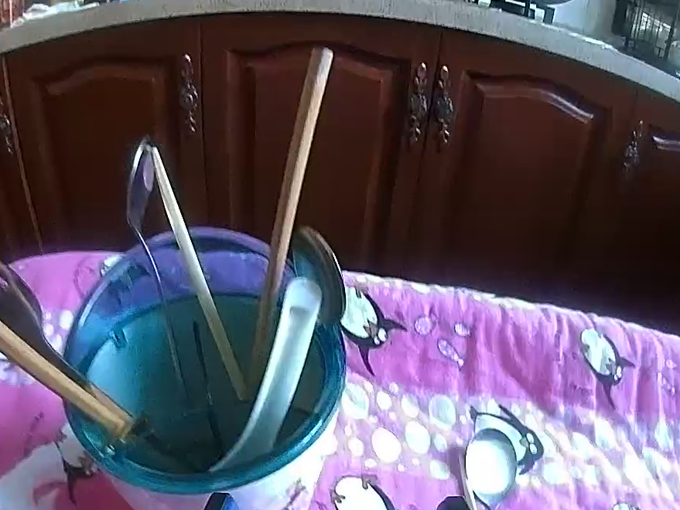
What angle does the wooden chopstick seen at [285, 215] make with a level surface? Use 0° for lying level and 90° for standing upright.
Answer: 66 deg
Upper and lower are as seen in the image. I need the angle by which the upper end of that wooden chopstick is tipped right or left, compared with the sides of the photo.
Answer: 12 deg right
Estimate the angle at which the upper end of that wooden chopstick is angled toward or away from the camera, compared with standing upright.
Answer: 22 deg away from the camera
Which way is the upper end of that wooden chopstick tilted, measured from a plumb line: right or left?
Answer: Right
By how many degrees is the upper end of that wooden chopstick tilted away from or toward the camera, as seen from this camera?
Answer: 4 deg toward the camera
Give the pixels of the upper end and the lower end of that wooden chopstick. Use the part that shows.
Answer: [324, 47] and [253, 387]
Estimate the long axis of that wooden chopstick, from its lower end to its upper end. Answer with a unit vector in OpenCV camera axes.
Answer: (0.22, -0.97, -0.12)
